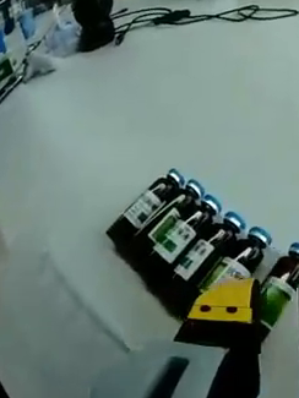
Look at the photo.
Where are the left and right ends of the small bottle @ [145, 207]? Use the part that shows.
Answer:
[112, 240] and [180, 174]
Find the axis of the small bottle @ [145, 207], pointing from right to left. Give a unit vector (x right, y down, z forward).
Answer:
(-0.73, 0.66, -0.19)
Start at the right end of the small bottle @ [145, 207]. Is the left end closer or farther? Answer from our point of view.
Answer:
closer
